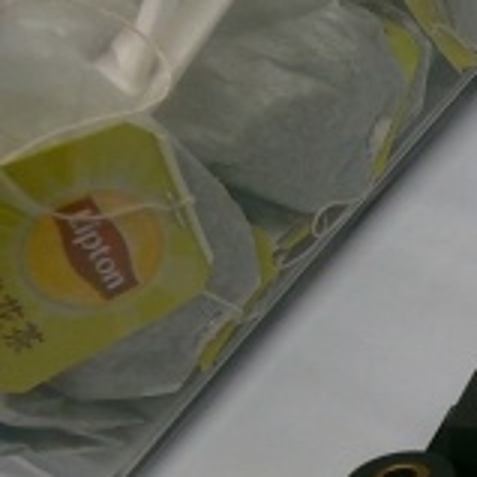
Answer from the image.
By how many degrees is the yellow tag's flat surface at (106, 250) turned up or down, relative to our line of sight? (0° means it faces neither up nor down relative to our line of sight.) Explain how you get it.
Normal (right, down, forward): x=0.61, y=0.33, z=-0.71
Result: 23° down
